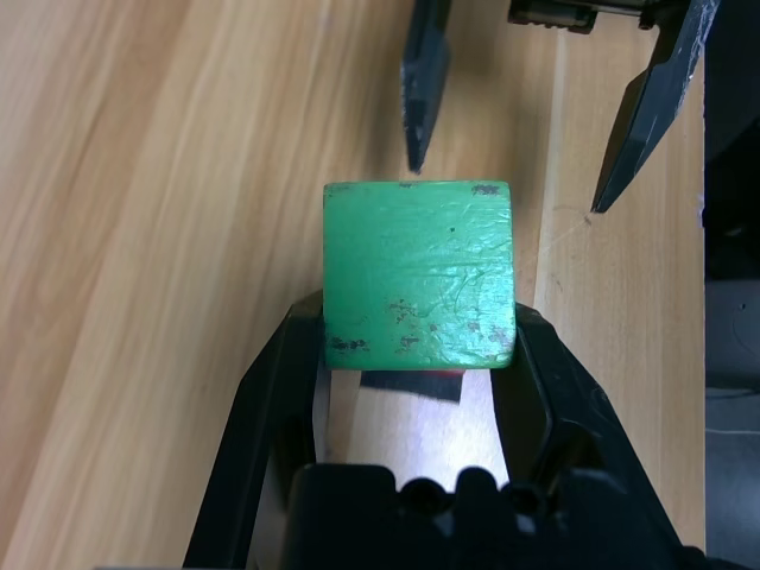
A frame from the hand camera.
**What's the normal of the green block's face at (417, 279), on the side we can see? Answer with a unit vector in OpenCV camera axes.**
x=0.00, y=-0.08, z=-1.00

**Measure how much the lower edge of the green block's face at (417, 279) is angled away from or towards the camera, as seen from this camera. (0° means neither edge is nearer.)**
5 degrees towards the camera

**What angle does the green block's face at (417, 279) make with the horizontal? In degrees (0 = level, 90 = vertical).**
10 degrees

